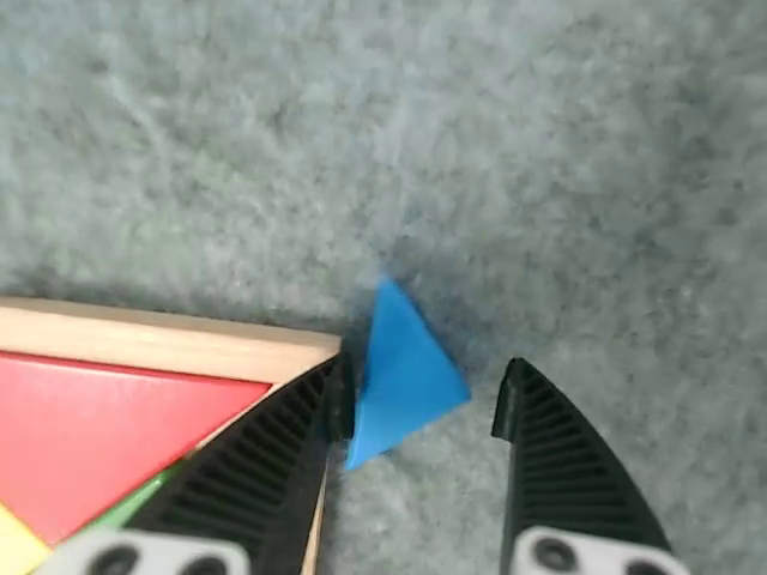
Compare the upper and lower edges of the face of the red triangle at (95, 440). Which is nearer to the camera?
the upper edge
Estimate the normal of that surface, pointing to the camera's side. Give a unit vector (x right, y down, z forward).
[0.00, 0.22, -0.97]
